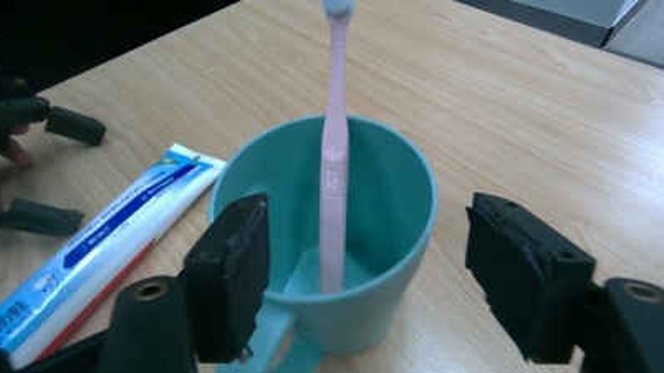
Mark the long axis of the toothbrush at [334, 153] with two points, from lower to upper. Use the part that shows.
[330, 292] and [340, 0]
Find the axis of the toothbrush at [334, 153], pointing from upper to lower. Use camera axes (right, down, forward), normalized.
[-0.03, 0.98, 0.20]
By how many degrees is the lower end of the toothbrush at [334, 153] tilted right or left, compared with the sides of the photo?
left by 2°
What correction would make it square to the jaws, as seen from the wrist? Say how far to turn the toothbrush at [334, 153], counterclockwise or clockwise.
turn it counterclockwise by 2°
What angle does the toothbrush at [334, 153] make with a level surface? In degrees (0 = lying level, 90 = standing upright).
50°
